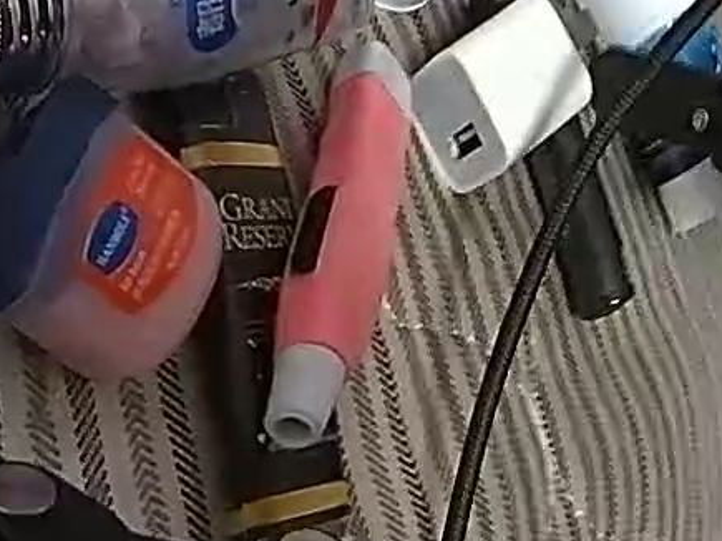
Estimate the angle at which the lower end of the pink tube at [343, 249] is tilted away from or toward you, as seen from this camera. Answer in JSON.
{"direction": "toward", "degrees": 47}
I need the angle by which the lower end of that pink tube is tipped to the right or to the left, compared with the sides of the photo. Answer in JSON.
{"direction": "left", "degrees": 13}
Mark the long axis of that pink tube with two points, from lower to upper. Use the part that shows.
[287, 450] and [379, 44]
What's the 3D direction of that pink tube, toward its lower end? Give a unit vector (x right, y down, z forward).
[-0.14, 0.71, -0.69]
